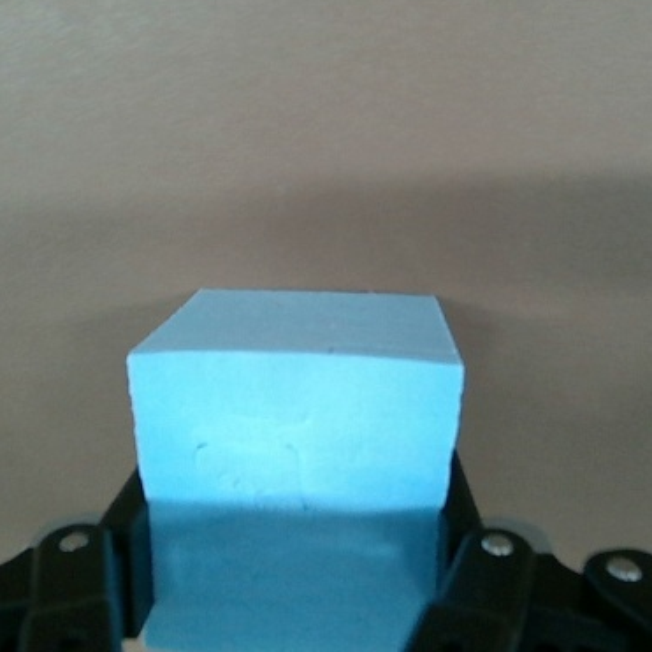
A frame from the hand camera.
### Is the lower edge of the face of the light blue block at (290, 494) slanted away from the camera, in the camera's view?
yes

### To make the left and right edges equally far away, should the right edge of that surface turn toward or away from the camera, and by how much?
turn it 5 deg away from the camera

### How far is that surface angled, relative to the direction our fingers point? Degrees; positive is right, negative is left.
-1

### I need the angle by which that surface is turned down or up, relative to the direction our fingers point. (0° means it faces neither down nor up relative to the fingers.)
1 deg down

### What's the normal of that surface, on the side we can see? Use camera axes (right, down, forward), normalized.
[-0.04, 0.27, -0.96]

